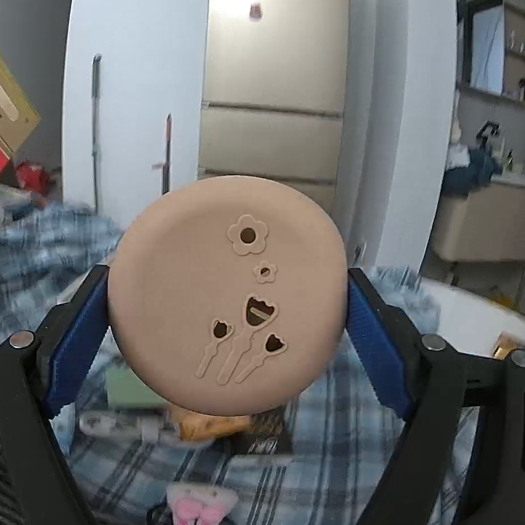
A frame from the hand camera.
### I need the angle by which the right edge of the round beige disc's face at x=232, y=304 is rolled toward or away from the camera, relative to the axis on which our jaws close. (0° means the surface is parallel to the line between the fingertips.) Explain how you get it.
Normal (right, down, forward): [0.09, -0.11, -0.99]
Line between the fingertips: [0.99, -0.01, 0.11]
Result: 1 degree toward the camera

